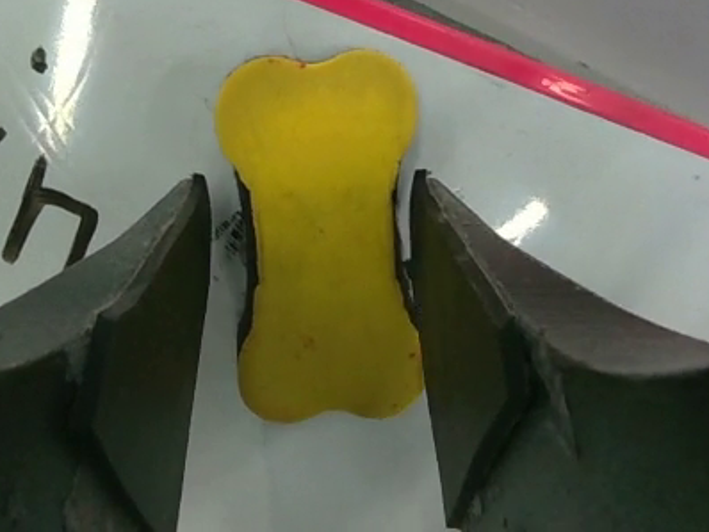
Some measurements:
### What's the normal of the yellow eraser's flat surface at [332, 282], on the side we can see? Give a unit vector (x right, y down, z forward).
[0.11, 0.23, -0.97]

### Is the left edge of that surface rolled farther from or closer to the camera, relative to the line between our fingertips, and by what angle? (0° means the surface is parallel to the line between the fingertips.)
4 deg closer to the camera

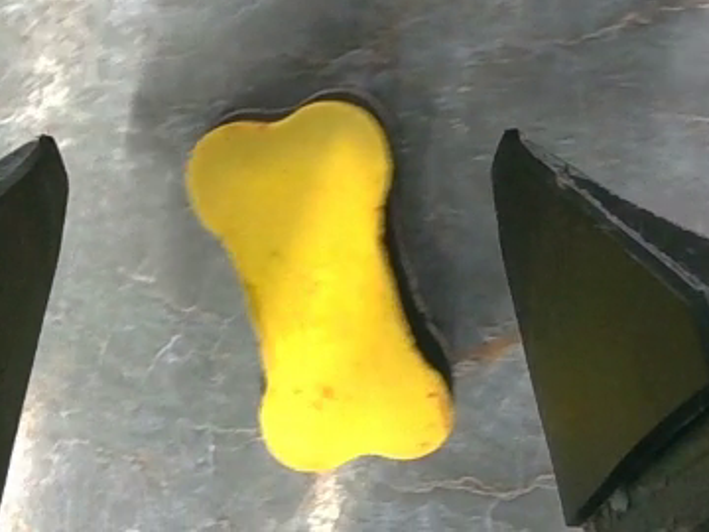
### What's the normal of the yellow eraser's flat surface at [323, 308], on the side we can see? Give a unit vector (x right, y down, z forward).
[-0.07, 0.44, -0.90]

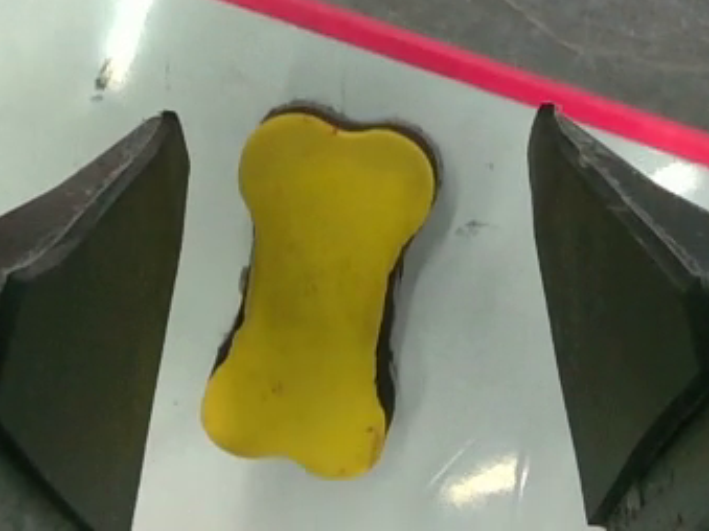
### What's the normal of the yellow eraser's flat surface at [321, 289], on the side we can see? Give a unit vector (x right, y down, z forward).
[-0.10, 0.25, -0.96]

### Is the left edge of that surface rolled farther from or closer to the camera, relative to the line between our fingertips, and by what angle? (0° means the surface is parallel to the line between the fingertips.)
5 deg farther from the camera

